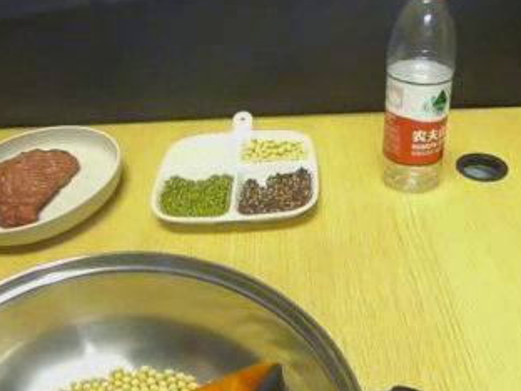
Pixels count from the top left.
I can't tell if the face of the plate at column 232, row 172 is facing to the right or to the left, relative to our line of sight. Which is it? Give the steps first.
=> Normal (right, down, forward): x=-0.11, y=-0.78, z=-0.62
Result: left
